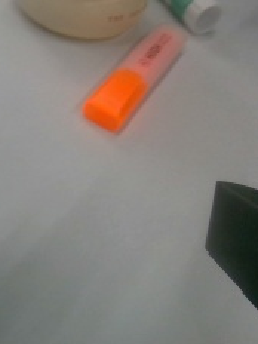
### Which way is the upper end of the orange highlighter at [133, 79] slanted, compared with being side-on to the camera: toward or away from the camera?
away from the camera

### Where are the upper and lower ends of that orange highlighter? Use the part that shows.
[179, 29] and [93, 123]

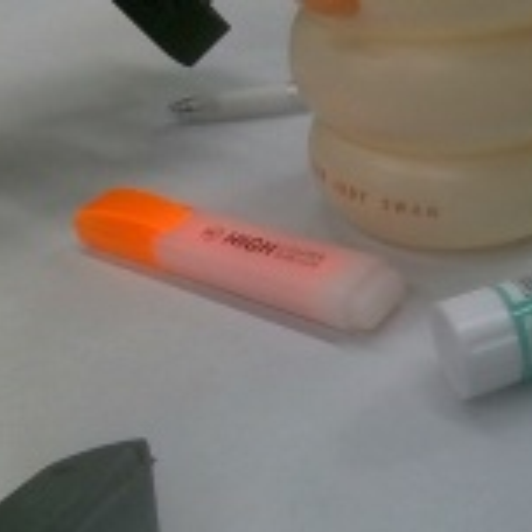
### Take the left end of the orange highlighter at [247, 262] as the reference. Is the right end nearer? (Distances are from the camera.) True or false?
true

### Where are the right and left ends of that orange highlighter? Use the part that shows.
[399, 310] and [77, 207]

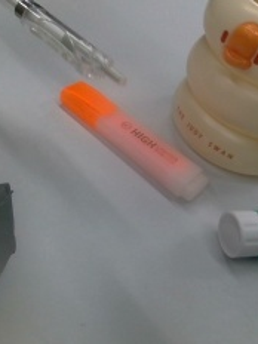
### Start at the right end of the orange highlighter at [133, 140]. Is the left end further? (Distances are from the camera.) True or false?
true

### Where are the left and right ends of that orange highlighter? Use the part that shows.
[64, 87] and [200, 192]

